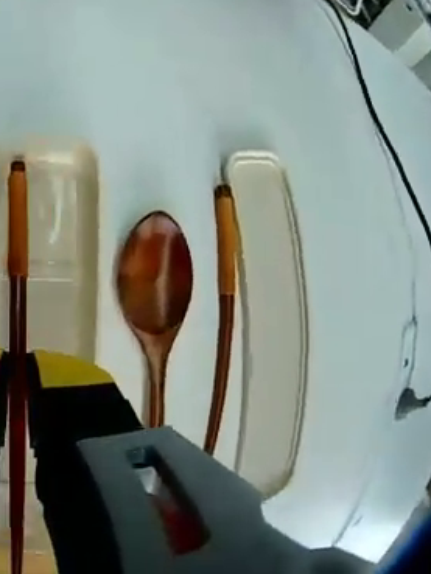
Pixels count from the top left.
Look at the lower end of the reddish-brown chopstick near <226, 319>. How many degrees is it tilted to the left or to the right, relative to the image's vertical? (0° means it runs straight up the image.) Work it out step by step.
Ends: lower <207, 453>; upper <221, 184>
Result: 3 deg left

